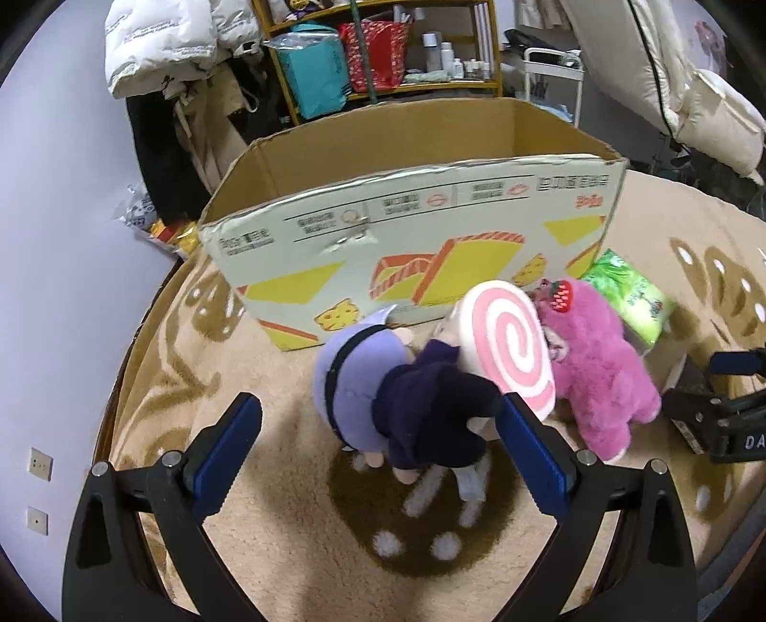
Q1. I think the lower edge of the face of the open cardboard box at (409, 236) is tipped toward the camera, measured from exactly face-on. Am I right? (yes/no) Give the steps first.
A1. Normal (right, down, forward): (0.16, 0.79, -0.60)
Result: no

